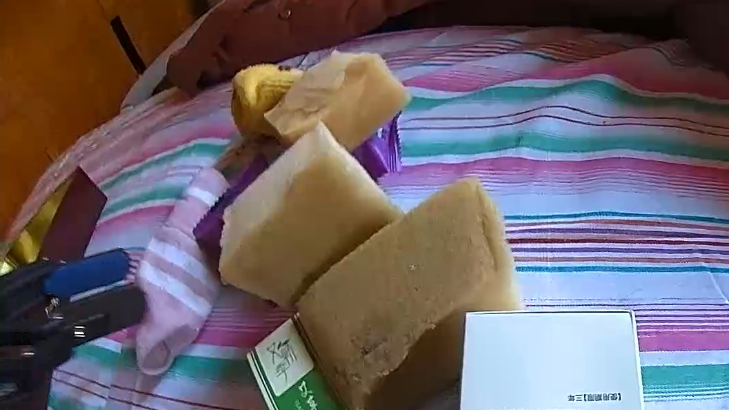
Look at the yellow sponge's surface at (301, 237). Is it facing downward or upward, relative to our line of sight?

down

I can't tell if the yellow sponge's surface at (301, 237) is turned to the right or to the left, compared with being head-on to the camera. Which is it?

right

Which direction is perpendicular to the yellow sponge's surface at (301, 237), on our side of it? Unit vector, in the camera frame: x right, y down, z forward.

x=0.44, y=0.53, z=-0.72

